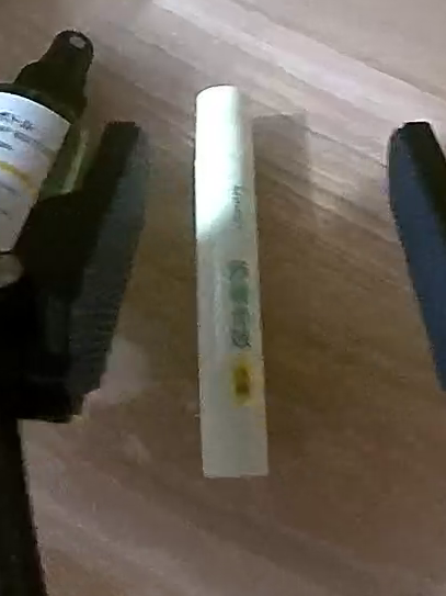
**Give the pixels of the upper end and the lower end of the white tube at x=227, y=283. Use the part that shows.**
x=222, y=87 and x=235, y=477

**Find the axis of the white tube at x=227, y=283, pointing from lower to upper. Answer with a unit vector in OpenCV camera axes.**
x=-0.02, y=-0.99, z=0.17

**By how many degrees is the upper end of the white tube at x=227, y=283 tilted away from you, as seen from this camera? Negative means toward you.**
12

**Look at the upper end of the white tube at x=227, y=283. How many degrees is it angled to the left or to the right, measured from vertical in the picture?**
to the left by 2 degrees

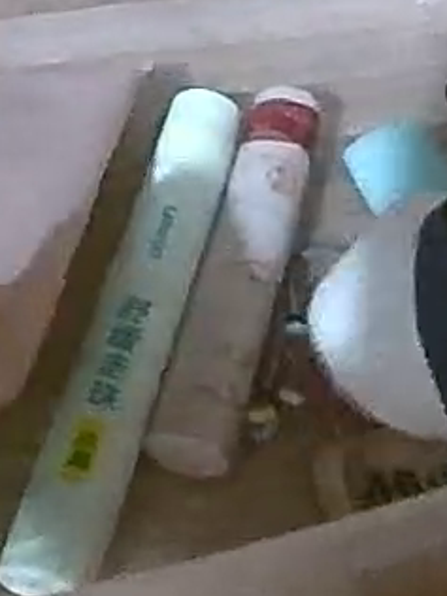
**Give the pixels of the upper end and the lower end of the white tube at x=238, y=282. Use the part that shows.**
x=294, y=88 and x=178, y=474

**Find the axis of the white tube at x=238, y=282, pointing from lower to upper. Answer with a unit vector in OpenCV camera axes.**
x=0.25, y=-0.85, z=0.47

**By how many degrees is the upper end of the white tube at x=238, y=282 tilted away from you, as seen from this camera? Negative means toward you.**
30

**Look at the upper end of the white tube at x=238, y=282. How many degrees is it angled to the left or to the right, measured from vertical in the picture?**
to the right by 17 degrees

